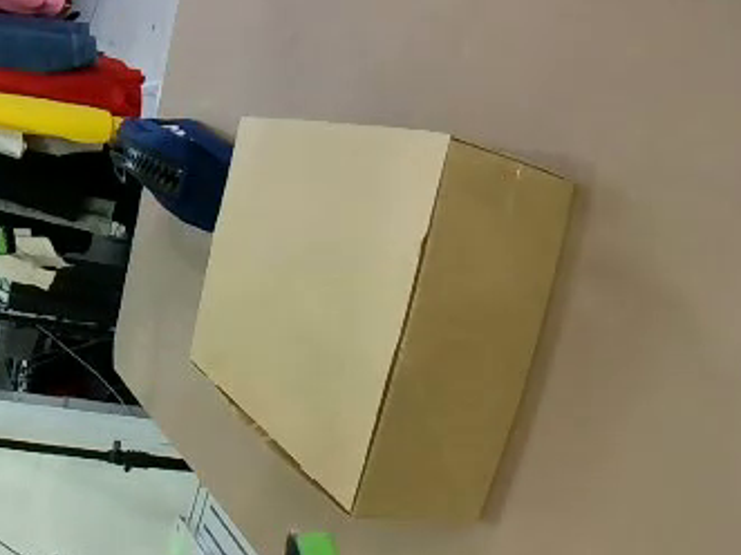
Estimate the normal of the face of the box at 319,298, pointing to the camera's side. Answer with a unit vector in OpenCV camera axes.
x=-0.82, y=-0.16, z=-0.54
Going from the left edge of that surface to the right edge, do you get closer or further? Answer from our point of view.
Closer
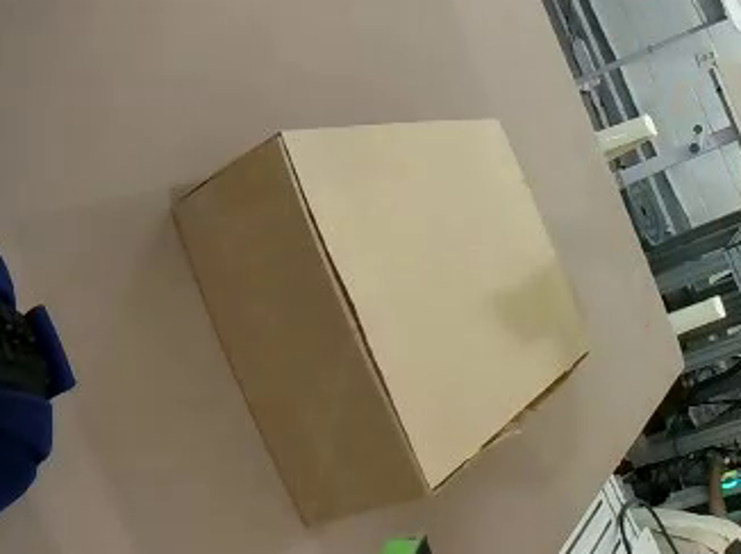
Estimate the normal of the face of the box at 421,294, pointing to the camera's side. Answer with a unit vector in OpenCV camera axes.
x=0.74, y=-0.33, z=-0.58
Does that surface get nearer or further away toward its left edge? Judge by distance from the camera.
Nearer
